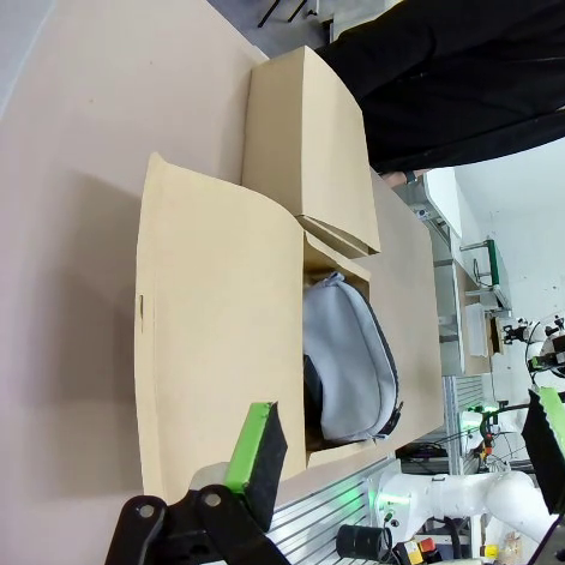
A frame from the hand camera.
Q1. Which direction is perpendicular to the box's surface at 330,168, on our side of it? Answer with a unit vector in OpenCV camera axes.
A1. (0.79, -0.15, -0.60)

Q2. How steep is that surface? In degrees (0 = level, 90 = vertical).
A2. 4°.

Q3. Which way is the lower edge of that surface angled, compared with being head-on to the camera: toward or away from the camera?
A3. Toward.

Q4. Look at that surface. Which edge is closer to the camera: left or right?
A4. Left.

